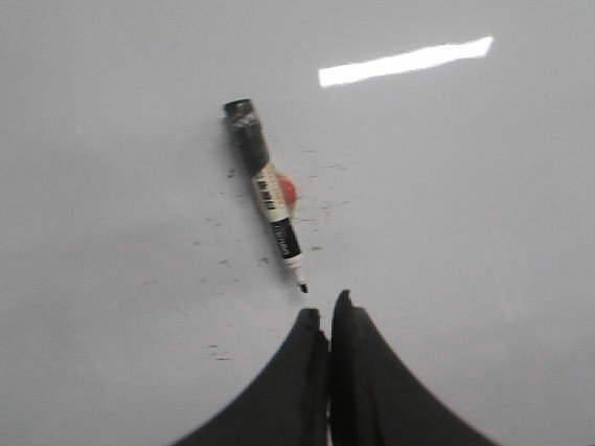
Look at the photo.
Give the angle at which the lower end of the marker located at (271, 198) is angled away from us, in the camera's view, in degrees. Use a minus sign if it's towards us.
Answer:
11
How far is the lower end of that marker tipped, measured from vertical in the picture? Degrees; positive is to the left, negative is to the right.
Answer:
-20
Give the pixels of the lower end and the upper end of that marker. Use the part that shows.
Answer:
(305, 292) and (235, 100)
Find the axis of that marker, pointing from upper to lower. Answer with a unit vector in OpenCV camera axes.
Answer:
x=0.32, y=0.92, z=0.25
